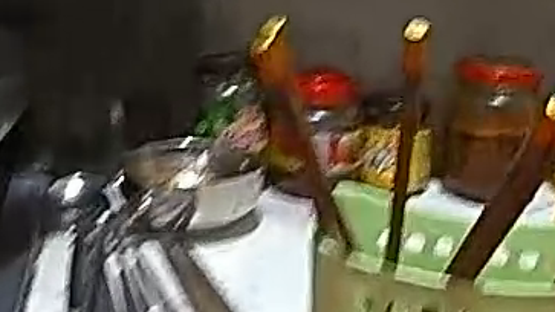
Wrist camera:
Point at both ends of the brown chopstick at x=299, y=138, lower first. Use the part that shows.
x=342, y=254 and x=253, y=23
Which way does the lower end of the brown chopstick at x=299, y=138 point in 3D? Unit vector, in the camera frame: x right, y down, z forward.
x=0.27, y=0.66, z=0.70
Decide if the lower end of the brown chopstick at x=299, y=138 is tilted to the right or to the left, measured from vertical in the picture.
Right.
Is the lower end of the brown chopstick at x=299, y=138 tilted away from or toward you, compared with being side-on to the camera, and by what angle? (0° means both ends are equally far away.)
Away by 45 degrees.
